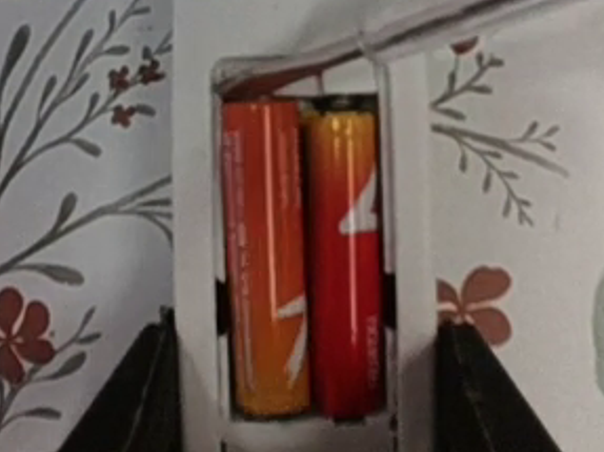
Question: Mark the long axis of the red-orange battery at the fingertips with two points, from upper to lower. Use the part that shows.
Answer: (343, 112) and (346, 417)

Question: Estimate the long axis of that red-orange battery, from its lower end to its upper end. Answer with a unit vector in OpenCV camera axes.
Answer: x=-0.01, y=-1.00, z=-0.07

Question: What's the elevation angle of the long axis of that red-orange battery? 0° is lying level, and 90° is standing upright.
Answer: 2 degrees

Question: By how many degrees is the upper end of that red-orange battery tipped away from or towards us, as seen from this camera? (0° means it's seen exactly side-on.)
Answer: 8 degrees towards us

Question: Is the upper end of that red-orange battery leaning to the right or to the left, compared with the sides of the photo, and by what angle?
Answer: 0 degrees

